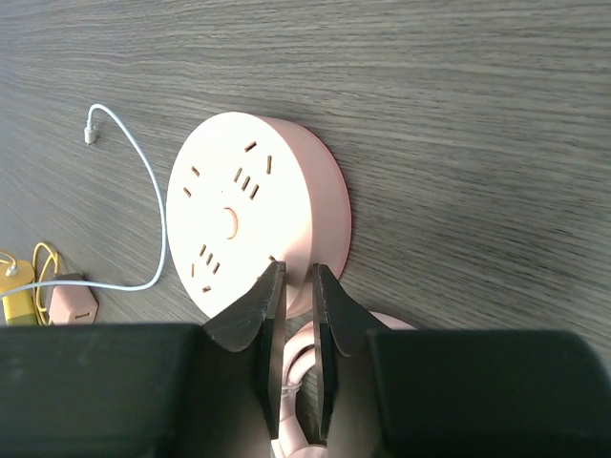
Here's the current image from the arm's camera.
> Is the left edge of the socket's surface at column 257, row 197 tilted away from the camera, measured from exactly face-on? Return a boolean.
true
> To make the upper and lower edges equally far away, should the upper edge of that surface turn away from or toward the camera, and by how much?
turn it away from the camera by 2°
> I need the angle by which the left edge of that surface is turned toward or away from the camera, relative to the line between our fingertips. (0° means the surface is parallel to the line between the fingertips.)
away from the camera by 38°
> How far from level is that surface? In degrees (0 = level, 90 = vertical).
0°
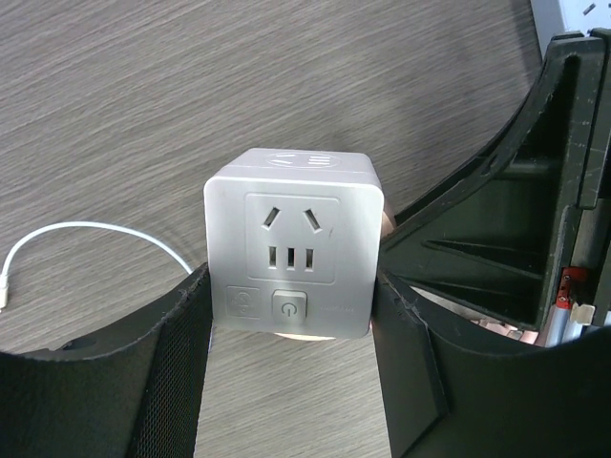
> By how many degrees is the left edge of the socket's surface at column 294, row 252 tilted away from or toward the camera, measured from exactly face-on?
away from the camera by 7°
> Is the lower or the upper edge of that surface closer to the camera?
the upper edge
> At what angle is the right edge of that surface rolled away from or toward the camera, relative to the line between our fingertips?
toward the camera by 6°
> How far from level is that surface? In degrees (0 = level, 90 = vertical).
15°
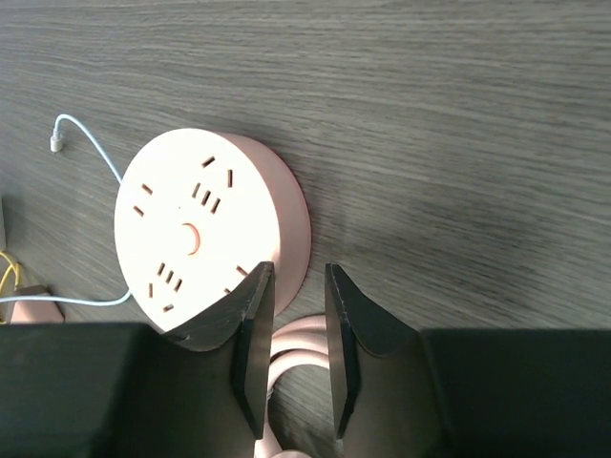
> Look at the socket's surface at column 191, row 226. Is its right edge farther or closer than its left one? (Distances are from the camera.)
closer
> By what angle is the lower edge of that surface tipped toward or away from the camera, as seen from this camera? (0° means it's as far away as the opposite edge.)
away from the camera by 5°
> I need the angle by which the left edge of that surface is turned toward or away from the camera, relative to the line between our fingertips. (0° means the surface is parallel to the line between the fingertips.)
away from the camera by 30°
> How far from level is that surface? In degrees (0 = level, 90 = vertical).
4°
